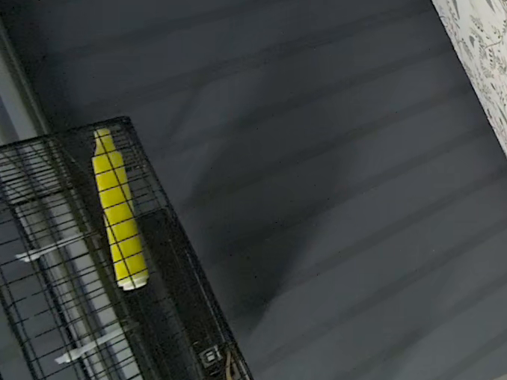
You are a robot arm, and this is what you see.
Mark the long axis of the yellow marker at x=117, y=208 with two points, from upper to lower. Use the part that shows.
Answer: x=100, y=128 and x=134, y=289
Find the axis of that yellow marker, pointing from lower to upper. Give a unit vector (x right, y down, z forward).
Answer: x=-0.24, y=-0.94, z=0.24
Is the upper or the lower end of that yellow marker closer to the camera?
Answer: Lower.
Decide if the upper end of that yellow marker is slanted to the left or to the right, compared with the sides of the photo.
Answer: Left.
